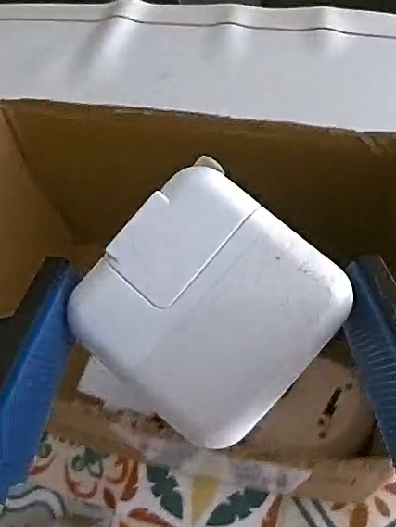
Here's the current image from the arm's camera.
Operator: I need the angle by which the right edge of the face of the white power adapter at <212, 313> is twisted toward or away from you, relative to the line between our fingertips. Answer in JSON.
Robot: {"direction": "toward", "degrees": 7}
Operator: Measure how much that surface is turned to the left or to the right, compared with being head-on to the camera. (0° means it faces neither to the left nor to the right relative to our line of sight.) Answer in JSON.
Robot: {"direction": "left", "degrees": 7}
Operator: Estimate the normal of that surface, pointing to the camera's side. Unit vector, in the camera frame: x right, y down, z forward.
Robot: x=-0.14, y=-0.07, z=-0.99
